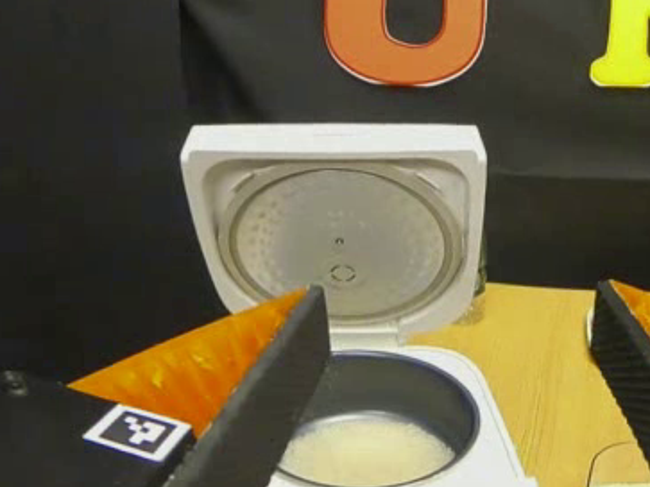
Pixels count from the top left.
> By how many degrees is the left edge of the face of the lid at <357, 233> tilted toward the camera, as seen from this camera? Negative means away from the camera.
-1
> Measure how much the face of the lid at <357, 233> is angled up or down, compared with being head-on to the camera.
Down by 41 degrees.
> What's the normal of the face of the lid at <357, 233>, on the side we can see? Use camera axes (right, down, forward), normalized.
x=-0.05, y=0.67, z=-0.74
